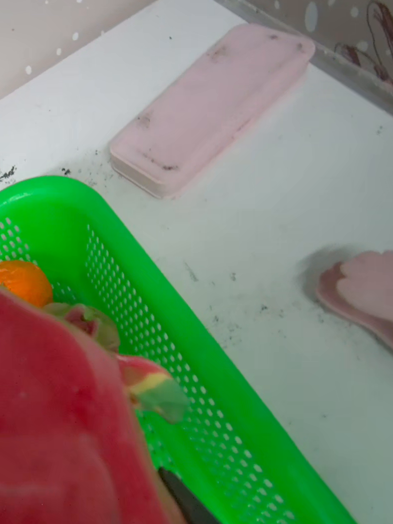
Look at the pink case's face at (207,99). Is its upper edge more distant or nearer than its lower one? More distant.
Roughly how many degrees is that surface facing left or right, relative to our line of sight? 4 degrees right.
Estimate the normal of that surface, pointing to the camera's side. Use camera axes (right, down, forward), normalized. x=0.10, y=-0.47, z=-0.88
